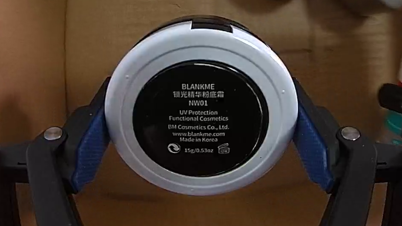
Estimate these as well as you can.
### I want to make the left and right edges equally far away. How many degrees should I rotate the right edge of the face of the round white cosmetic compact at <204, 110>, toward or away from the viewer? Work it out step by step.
Normal (right, down, forward): x=0.00, y=0.38, z=-0.92
Result: Turn it 1 degree toward the viewer

